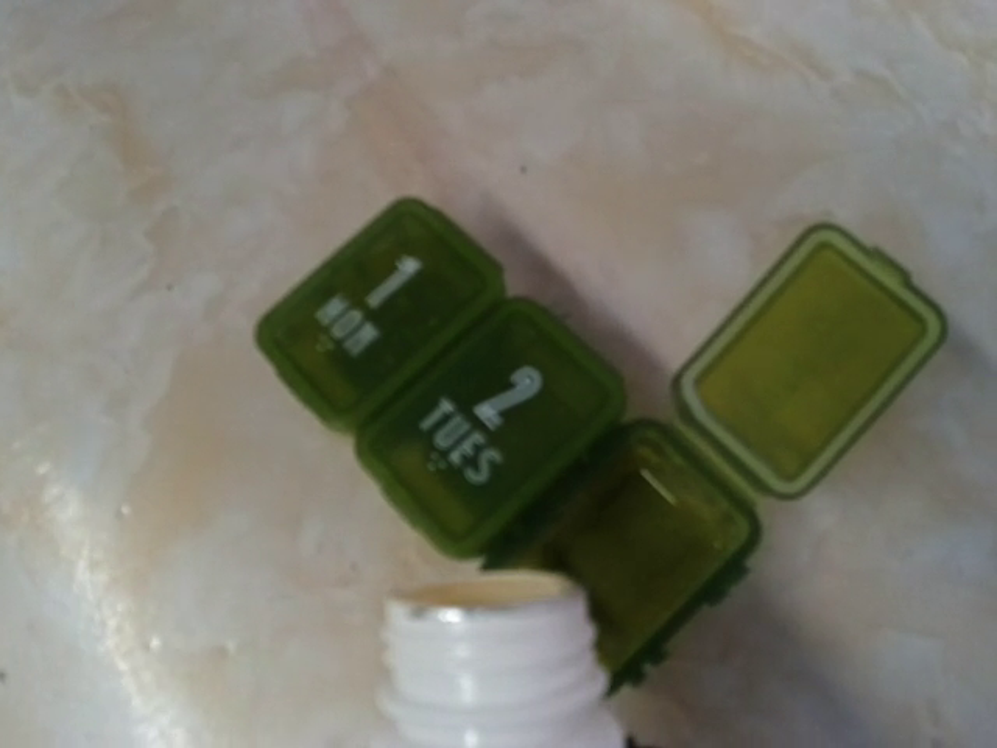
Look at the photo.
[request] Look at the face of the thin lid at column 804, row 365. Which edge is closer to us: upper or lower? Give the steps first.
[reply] Normal (right, down, forward): x=-0.32, y=-0.14, z=-0.94
Result: lower
